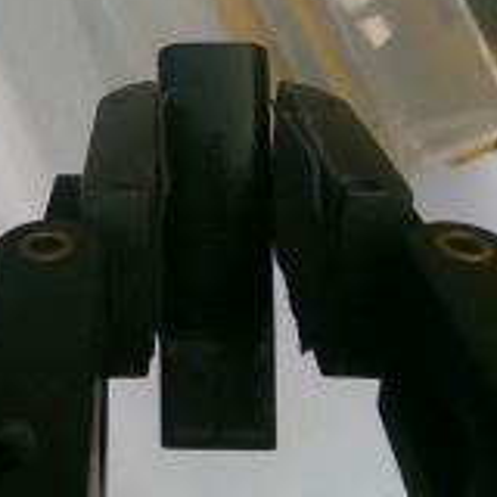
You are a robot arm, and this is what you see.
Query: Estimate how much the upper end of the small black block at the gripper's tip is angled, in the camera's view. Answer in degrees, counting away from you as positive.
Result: 2
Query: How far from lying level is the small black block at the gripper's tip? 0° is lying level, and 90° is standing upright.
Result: 6 degrees
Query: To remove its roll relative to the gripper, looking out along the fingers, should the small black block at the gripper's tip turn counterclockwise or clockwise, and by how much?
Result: turn it counterclockwise by 2 degrees
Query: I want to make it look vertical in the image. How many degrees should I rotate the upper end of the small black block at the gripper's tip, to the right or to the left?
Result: turn it to the left by 1 degree
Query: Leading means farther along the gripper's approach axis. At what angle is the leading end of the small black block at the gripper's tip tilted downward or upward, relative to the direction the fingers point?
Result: upward by 60 degrees
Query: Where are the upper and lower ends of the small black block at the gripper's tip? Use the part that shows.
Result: <217, 44> and <212, 449>
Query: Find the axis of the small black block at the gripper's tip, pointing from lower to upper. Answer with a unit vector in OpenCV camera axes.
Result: [0.01, -1.00, 0.03]
